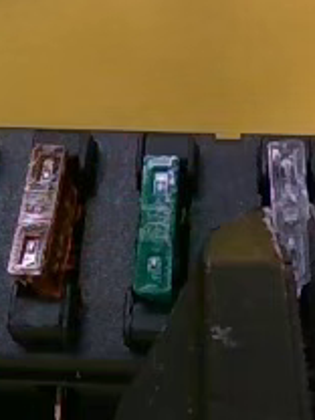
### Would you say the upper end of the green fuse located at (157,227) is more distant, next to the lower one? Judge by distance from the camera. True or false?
True

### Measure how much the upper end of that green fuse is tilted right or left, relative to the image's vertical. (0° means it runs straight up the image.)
Right by 4°

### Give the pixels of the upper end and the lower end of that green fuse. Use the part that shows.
(163,155) and (152,300)

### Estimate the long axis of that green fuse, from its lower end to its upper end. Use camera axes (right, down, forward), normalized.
(0.07, -0.91, 0.41)

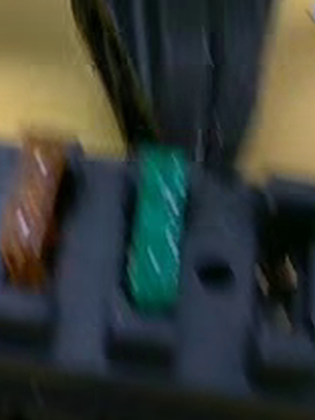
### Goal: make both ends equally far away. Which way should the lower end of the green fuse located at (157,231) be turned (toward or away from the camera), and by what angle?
Turn it away from the camera by 42°

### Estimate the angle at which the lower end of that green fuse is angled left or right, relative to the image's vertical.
Left by 7°

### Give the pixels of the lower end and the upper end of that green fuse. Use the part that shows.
(148,310) and (167,149)

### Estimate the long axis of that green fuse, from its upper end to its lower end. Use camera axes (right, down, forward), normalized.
(-0.07, 0.73, -0.68)

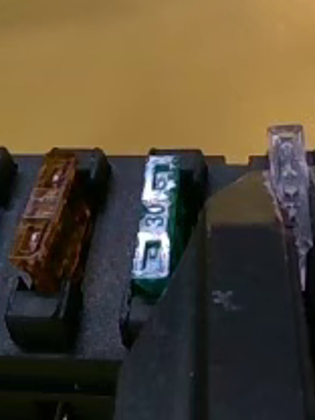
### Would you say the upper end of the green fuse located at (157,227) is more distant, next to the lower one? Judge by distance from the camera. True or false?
True

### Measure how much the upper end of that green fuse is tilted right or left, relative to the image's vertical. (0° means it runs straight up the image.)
Right by 8°

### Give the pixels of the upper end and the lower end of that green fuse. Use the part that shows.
(166,155) and (147,301)

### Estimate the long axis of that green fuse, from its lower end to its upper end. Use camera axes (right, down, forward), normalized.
(0.11, -0.79, 0.61)

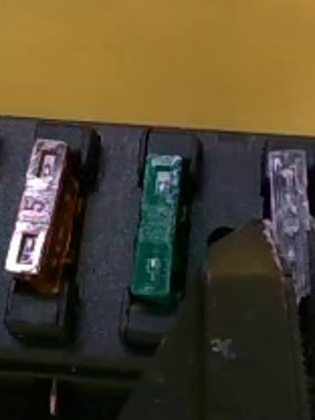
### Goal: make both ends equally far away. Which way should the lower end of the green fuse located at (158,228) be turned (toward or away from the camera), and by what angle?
Turn it away from the camera by 17°

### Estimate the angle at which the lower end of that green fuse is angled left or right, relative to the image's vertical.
Left by 4°

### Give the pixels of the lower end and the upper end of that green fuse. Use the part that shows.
(153,302) and (164,155)

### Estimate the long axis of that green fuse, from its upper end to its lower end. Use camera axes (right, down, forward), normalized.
(-0.07, 0.95, -0.30)

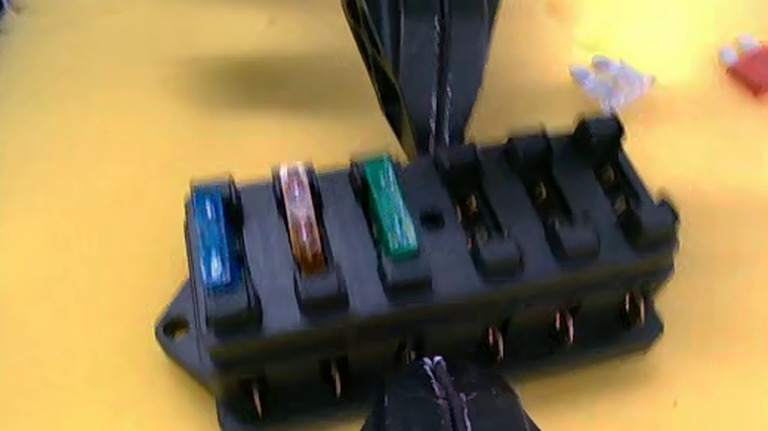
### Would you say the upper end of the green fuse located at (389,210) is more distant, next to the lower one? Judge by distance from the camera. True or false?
True

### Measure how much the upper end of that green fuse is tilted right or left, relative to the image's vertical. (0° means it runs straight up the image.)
Left by 15°

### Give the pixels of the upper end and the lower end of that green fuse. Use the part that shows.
(376,159) and (402,260)

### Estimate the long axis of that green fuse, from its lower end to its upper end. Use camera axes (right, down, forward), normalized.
(-0.20, -0.77, 0.61)

